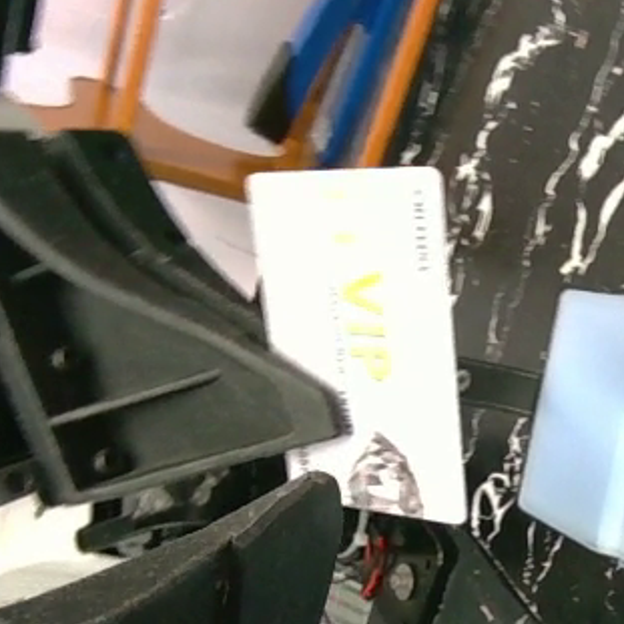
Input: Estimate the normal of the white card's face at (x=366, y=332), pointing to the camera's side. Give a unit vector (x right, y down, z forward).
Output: (-0.65, 0.22, -0.72)
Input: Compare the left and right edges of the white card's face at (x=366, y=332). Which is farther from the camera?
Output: left
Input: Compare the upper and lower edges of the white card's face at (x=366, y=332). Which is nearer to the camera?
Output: upper
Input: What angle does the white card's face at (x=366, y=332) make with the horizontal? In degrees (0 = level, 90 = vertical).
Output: 36 deg
